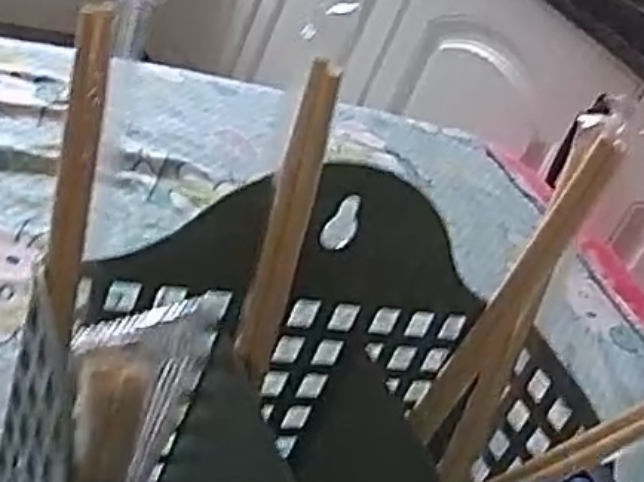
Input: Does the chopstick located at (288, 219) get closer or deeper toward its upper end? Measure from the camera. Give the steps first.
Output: Ends: upper (327, 60); lower (246, 377)
Axis, lower to upper (right, down, forward): [0.24, -0.84, -0.48]
Result: Closer.
